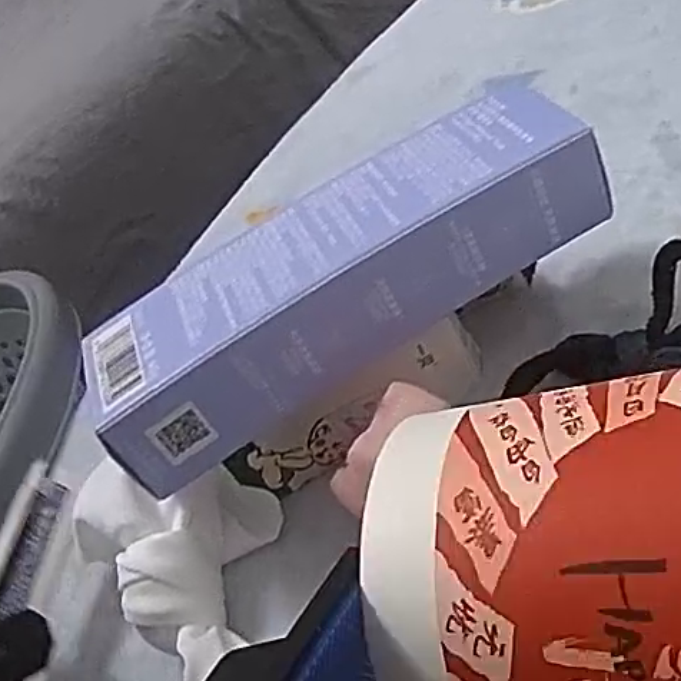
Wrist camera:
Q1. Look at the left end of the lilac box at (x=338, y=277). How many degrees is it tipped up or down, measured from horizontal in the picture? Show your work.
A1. Ends: left (x=99, y=438); right (x=591, y=131)
Result: Down by 32 deg

